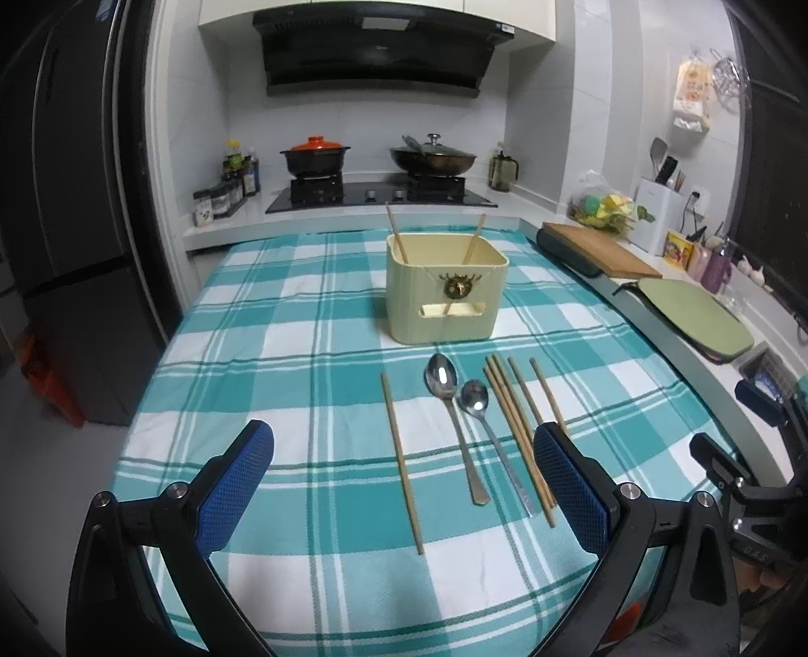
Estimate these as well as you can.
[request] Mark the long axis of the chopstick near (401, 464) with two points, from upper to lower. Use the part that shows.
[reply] (383, 371) and (421, 554)
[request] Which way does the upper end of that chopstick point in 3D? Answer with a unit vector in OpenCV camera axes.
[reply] [-0.18, -0.57, 0.80]
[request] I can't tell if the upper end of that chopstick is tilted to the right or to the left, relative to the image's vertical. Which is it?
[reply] left
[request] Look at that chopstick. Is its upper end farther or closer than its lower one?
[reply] farther
